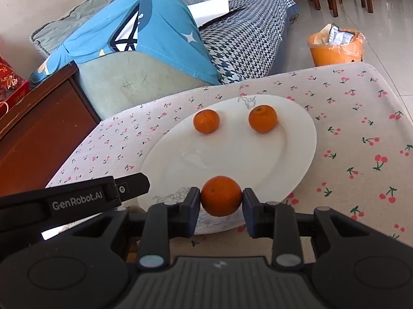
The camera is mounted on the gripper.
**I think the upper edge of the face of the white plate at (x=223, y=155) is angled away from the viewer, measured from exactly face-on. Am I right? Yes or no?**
yes

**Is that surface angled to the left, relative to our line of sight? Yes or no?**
yes

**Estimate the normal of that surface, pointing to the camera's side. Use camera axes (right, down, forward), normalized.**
(-0.41, -0.70, -0.59)

